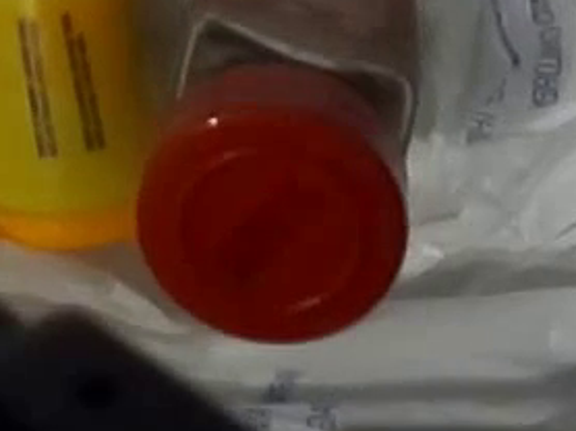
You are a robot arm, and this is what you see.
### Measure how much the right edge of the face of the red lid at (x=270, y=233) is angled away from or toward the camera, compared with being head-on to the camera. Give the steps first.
Normal (right, down, forward): (-0.08, 0.48, -0.88)
Result: 6 degrees toward

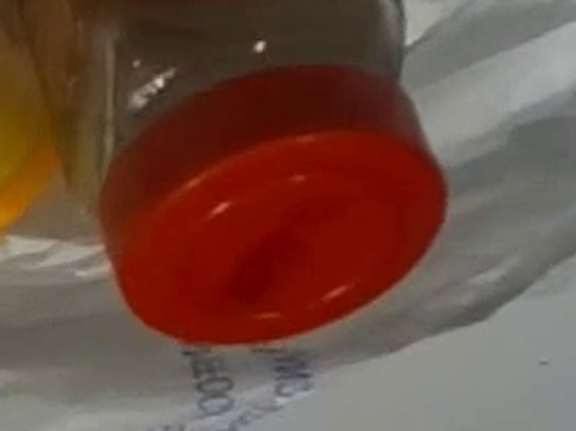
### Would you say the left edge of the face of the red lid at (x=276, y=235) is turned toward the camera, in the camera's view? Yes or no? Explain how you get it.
Normal (right, down, forward): (0.24, 0.69, -0.68)
Result: yes

